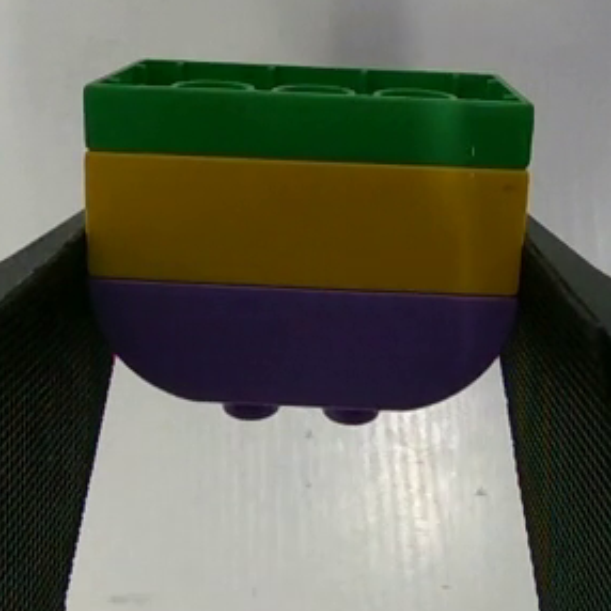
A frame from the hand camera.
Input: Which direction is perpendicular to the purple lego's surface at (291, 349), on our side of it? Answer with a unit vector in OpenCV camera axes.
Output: (-0.06, 0.44, -0.89)
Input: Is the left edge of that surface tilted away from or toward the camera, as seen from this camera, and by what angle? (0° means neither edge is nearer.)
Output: 5° away
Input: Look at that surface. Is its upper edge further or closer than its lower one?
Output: Closer
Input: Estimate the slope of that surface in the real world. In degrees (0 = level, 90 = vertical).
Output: 16°
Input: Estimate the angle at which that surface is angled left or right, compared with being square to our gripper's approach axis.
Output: 1° left
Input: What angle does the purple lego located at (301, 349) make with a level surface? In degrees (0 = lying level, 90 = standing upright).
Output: 10°
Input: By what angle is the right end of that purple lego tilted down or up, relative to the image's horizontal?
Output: 2° down
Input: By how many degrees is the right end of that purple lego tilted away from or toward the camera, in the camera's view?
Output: 3° toward
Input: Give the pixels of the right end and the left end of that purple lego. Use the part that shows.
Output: (516, 358) and (83, 340)
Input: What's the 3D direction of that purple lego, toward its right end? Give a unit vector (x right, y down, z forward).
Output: (1.00, 0.04, -0.05)
